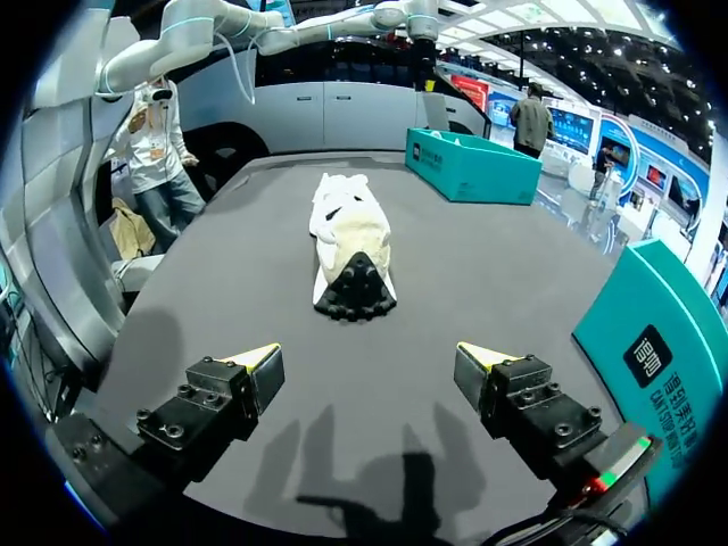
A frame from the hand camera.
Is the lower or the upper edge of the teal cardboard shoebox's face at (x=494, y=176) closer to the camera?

The upper edge.

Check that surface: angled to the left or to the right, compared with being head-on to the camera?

To the right.

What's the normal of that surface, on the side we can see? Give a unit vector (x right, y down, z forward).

[0.16, 0.65, -0.75]

